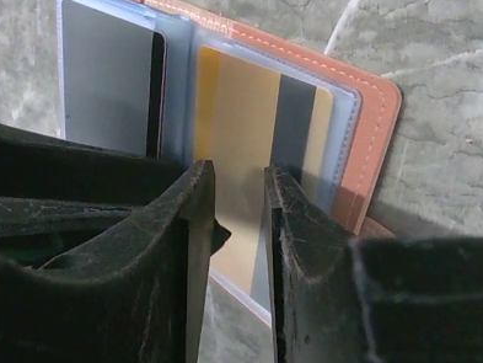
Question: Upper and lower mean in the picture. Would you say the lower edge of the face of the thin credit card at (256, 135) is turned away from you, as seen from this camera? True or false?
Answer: true

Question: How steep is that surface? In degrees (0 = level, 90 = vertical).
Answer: 3°

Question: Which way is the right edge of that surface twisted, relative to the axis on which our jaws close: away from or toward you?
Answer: toward

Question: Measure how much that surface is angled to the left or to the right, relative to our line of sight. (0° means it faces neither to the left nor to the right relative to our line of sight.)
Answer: 40° left

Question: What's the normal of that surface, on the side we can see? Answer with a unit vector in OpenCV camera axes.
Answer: x=-0.64, y=0.33, z=-0.69

